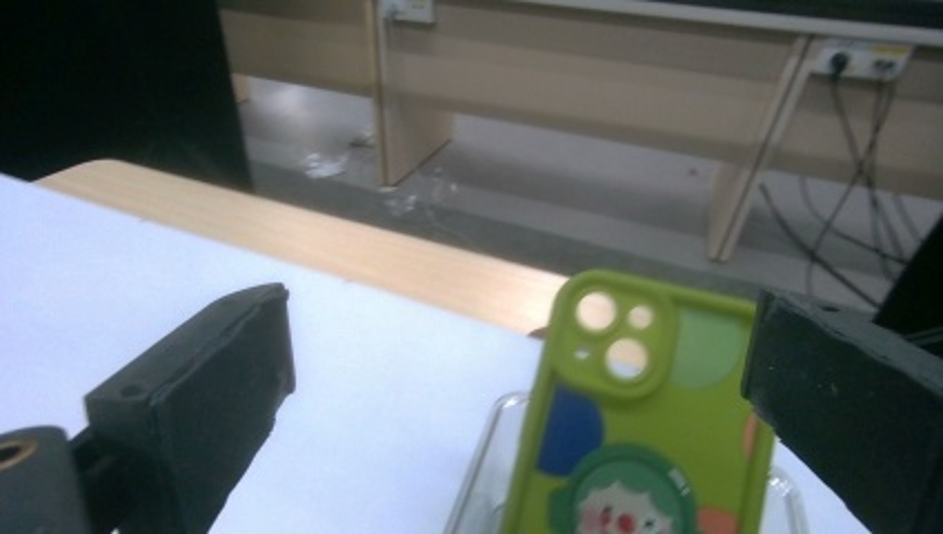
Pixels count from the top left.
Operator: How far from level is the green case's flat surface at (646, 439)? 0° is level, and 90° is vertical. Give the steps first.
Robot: Normal (right, down, forward): (-0.18, -0.22, -0.96)
Up: (0.04, -0.80, -0.59)
Result: 42°
